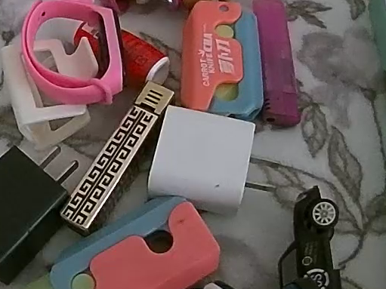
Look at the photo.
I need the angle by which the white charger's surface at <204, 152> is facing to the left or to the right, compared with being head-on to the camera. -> right by 6°
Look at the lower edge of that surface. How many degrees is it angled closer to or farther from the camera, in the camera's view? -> closer by 25°
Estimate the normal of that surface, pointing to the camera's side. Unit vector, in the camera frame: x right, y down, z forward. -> [0.07, -0.43, -0.90]
